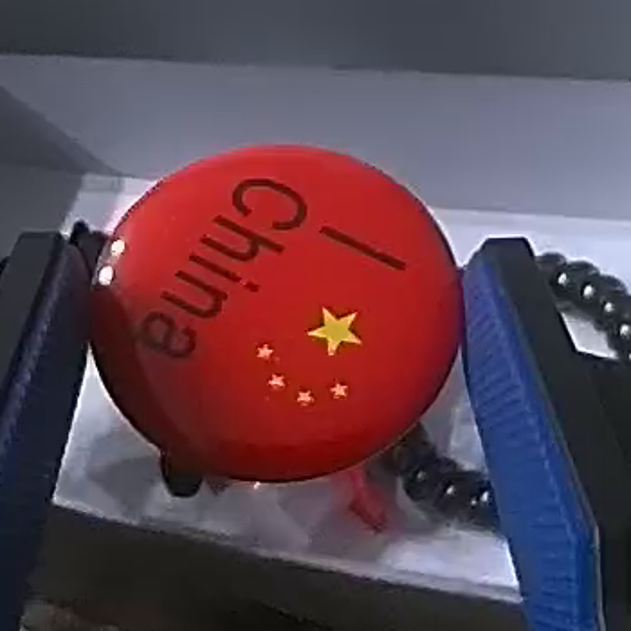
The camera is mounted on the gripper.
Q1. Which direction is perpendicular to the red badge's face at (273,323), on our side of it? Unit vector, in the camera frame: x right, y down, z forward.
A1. (0.05, -0.29, -0.96)

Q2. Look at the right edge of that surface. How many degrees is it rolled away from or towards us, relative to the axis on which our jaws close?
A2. Away from us by 1 deg

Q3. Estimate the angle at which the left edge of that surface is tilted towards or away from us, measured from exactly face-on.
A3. Towards us by 1 deg

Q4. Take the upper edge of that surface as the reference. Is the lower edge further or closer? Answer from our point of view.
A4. Closer

